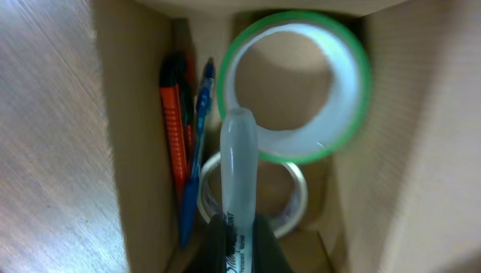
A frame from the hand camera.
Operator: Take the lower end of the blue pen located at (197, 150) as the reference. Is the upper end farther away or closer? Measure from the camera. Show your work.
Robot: Ends: upper (210, 58); lower (183, 247)
Axis, lower to upper (right, down, forward): [0.15, -0.98, -0.09]
Result: Closer
